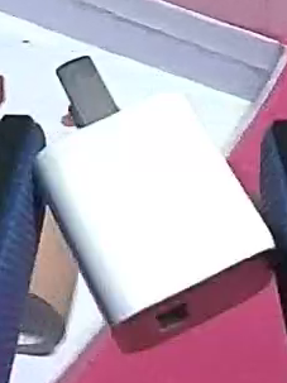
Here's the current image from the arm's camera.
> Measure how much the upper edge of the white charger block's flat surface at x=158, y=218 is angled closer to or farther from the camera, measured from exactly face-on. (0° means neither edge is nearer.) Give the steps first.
Normal (right, down, forward): [-0.09, -0.42, -0.90]
Result: 23 degrees farther from the camera
